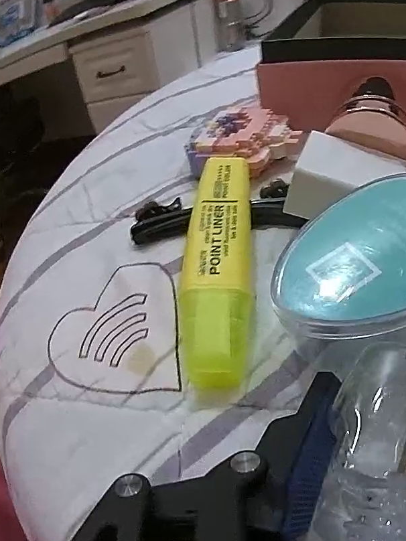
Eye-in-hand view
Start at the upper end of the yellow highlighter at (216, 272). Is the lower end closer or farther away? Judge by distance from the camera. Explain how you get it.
Ends: lower (215, 388); upper (228, 156)
Axis, upper to lower (right, down, forward): x=-0.07, y=0.78, z=-0.62
Result: Closer

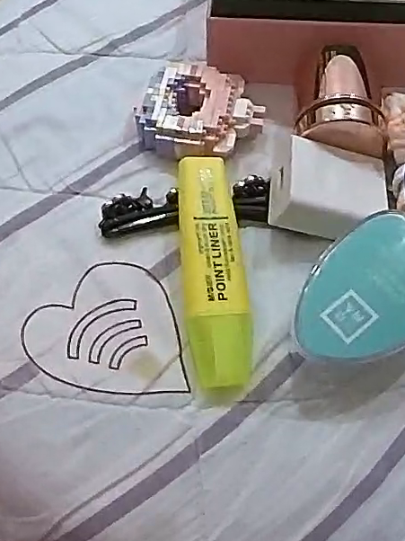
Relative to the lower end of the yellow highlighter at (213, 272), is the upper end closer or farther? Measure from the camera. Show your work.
Ends: upper (200, 156); lower (226, 387)
Axis, lower to upper (right, down, forward): x=-0.10, y=-0.95, z=0.31
Result: Farther

